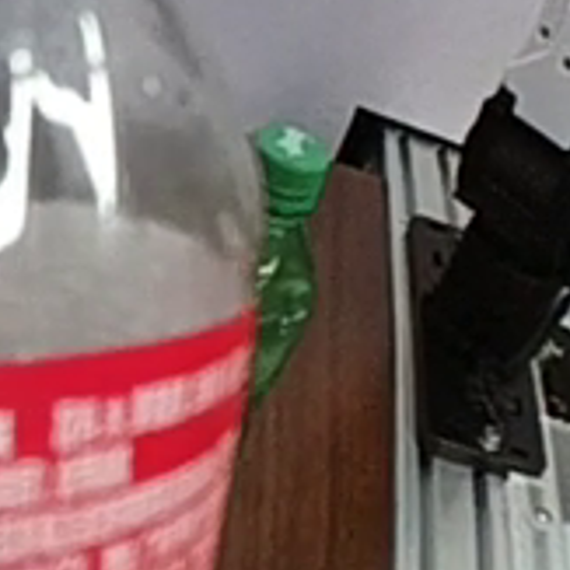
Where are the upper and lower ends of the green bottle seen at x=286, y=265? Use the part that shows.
x=299, y=127 and x=270, y=401
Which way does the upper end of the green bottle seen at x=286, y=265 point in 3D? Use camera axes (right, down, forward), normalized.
[0.09, -0.86, -0.51]
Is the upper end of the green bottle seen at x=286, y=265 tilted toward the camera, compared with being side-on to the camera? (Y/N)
Y
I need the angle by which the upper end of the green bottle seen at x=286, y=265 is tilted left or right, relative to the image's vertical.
right by 6°
